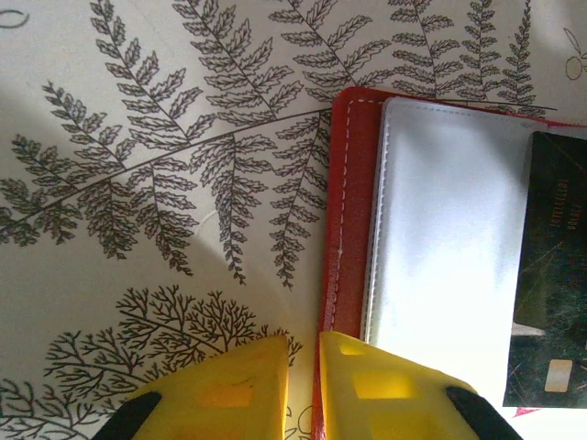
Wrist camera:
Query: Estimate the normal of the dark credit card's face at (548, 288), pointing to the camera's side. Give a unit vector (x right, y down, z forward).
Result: x=0.22, y=0.13, z=-0.97
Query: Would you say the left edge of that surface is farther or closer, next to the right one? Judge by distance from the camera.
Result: Closer.
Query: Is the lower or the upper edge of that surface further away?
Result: The lower edge.
